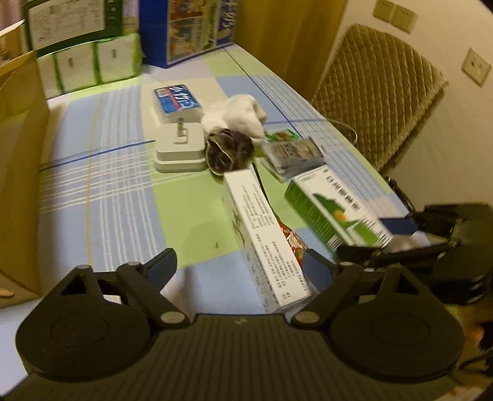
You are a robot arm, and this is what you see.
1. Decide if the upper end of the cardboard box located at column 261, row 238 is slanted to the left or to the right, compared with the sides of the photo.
left
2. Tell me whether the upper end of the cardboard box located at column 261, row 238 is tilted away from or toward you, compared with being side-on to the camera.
away
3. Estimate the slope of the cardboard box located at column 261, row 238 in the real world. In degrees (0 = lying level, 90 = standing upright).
0 deg
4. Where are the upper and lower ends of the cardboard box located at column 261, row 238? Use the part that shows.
column 233, row 170 and column 289, row 307
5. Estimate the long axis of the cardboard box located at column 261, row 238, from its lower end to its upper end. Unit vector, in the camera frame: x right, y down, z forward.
(-0.33, -0.79, 0.51)
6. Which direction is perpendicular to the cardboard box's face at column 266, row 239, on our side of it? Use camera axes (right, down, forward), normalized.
(0.13, -0.59, -0.79)
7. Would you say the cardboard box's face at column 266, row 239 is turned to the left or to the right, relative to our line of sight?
right
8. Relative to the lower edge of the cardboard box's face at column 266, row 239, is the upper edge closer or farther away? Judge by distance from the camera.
farther away
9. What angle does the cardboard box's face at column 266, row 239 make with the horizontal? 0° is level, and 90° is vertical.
3 deg
